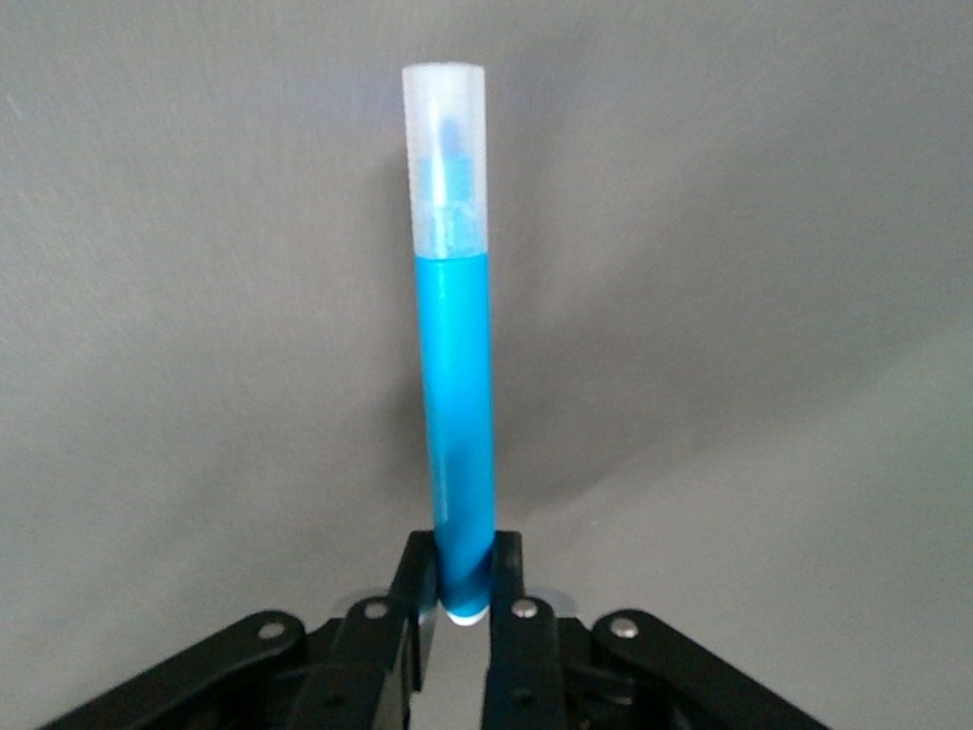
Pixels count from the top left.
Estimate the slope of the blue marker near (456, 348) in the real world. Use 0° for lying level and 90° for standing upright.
2°
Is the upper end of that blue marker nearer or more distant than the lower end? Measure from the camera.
Nearer
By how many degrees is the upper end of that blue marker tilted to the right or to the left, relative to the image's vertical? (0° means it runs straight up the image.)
To the left by 3°
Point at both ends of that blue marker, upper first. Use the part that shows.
(442, 64) and (469, 624)
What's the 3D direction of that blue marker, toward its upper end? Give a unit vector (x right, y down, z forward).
(-0.03, -0.94, -0.35)
